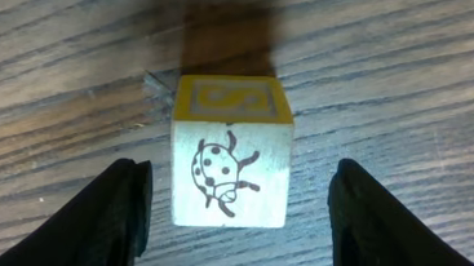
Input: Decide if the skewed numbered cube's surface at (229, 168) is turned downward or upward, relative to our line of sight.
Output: downward
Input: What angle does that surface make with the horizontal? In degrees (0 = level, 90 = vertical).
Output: 1 degree
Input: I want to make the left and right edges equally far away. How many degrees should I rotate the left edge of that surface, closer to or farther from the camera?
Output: turn it 2 degrees farther from the camera
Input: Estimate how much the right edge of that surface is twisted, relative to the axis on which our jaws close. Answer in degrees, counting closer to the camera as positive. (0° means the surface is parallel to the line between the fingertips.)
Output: -1
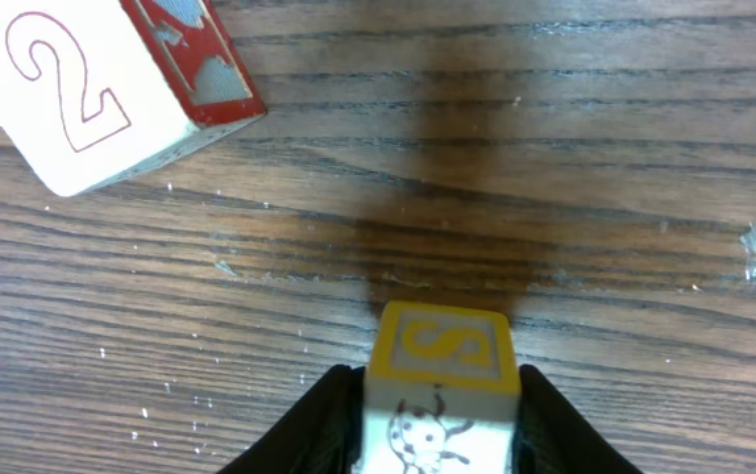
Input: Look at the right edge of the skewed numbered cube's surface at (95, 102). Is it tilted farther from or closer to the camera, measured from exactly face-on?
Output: closer to the camera
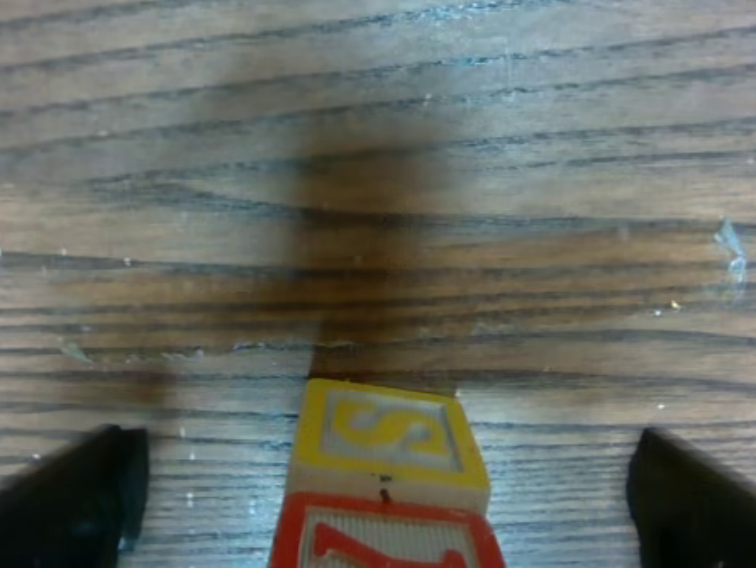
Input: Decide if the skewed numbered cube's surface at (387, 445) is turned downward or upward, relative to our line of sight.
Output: upward
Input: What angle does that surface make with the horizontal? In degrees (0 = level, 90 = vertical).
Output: 88 degrees
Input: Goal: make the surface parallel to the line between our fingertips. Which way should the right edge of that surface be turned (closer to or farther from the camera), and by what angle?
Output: turn it 8 degrees closer to the camera
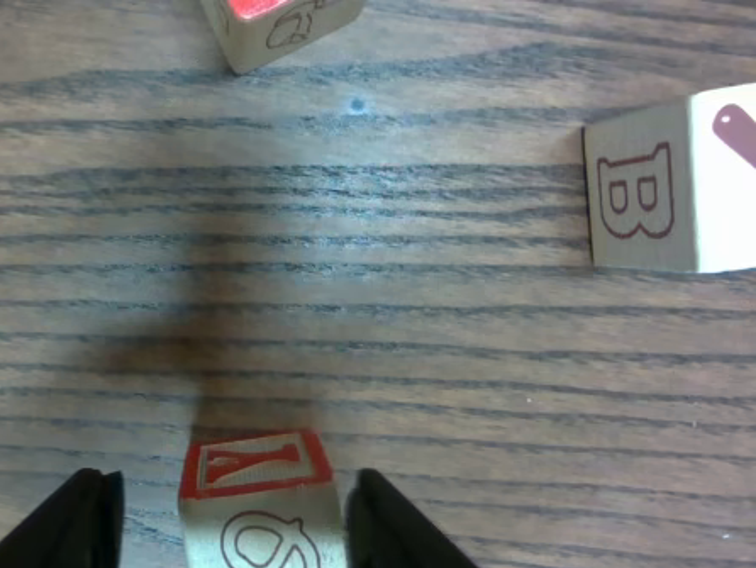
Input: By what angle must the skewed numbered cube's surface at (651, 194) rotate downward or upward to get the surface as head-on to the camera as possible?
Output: turn it 9 degrees upward
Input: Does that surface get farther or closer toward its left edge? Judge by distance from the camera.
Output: farther
